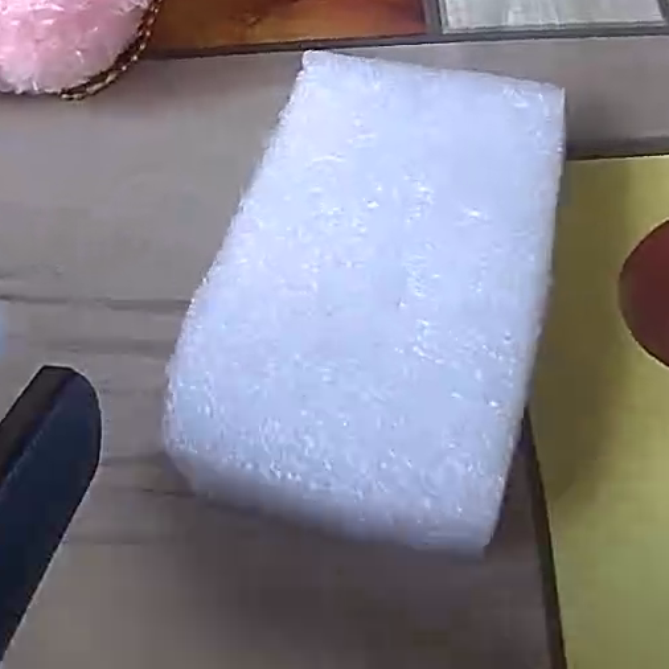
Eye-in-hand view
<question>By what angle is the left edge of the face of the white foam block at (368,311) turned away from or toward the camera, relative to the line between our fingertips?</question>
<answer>2° away</answer>
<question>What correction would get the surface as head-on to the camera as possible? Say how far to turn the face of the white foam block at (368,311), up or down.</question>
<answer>turn it 30° down</answer>
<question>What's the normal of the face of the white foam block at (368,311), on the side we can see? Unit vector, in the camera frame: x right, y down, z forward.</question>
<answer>[-0.09, -0.48, -0.87]</answer>
